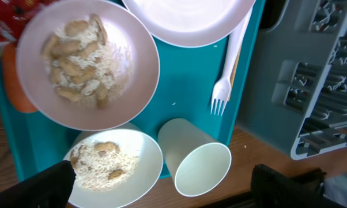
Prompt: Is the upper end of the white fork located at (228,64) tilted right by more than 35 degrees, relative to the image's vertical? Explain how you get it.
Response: Ends: upper (246,7); lower (213,114)
Result: no

